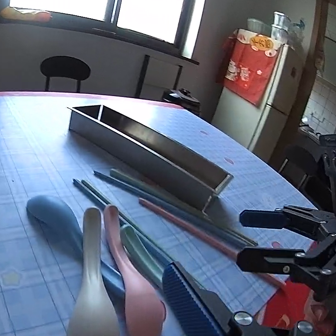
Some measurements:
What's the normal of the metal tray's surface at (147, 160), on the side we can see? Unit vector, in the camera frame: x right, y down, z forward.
x=-0.49, y=0.32, z=-0.81
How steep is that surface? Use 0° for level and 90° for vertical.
83°
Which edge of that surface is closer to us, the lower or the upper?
the upper edge
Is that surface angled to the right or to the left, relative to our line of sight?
to the left
